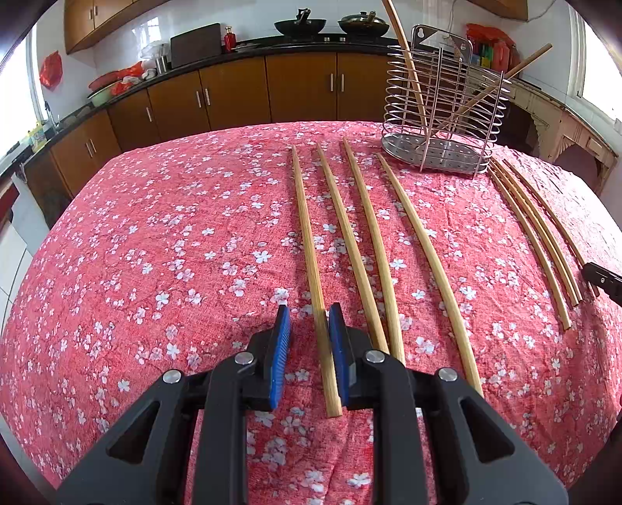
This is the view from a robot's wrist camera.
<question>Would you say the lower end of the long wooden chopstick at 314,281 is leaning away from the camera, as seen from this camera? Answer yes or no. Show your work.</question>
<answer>Ends: lower 335,416; upper 293,145
Axis, upper to lower (right, down, forward): (0.12, 0.75, -0.65)
Result: No</answer>
